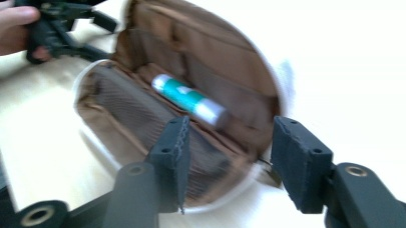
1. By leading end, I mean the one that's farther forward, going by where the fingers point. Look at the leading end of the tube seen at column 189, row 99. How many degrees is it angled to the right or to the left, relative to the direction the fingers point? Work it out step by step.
Ends: left column 153, row 79; right column 223, row 119
Axis, right to left (right, down, forward): x=-0.74, y=-0.44, z=0.51
Fingers: x=0.04, y=-0.28, z=0.96
Result: 52° to the left
